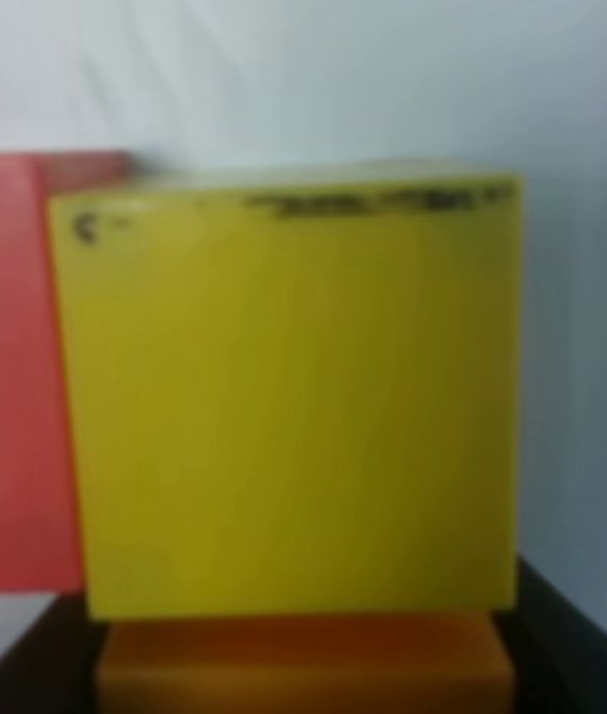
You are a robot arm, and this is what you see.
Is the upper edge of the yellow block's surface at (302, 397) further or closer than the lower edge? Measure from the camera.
Closer.
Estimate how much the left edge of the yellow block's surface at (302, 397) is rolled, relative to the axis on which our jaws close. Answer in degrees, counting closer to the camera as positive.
-2
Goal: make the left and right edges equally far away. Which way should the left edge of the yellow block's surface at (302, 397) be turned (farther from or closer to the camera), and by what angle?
Turn it 2 degrees farther from the camera.
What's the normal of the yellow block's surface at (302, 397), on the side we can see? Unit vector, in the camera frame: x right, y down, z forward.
x=0.04, y=0.25, z=-0.97
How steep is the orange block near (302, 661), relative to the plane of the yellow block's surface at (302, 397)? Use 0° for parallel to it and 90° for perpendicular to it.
0 degrees.
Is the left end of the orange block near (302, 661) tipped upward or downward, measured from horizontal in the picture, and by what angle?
1 degree downward.
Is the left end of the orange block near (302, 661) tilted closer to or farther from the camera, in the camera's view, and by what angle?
1 degree closer to the camera.
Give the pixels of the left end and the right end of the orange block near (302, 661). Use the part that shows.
(97, 666) and (511, 657)
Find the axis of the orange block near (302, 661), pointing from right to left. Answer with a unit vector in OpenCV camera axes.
x=-1.00, y=0.03, z=-0.03
